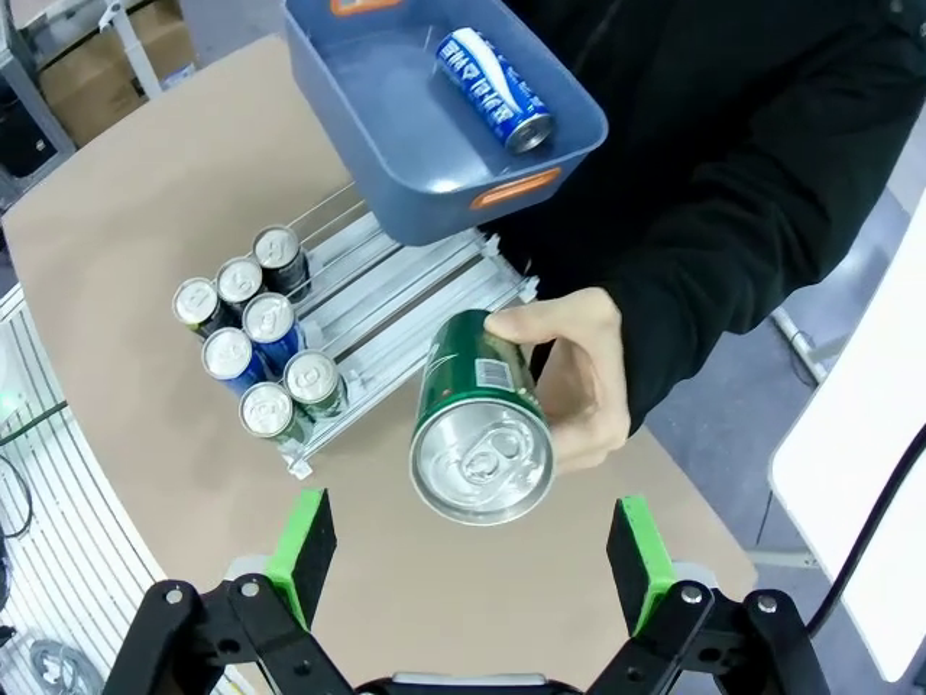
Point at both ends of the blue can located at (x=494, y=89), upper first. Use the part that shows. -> (x=448, y=35) and (x=538, y=145)
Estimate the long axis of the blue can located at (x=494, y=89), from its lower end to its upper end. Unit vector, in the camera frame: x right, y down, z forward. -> x=-0.51, y=-0.85, z=0.13
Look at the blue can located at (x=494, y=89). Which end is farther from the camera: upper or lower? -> Upper.
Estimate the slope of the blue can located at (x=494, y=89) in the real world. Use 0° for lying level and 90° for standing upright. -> 3°.
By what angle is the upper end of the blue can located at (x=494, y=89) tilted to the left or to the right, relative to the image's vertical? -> Left by 39°.
